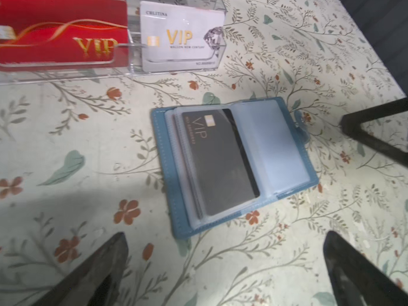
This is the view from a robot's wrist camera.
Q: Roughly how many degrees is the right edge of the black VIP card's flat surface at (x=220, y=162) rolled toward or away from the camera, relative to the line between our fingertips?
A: 26 degrees away from the camera
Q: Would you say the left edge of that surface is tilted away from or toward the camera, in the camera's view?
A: toward the camera
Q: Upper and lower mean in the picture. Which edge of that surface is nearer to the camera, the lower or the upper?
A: the lower edge
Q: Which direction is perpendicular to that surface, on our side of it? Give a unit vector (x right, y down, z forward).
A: x=0.36, y=-0.34, z=-0.87
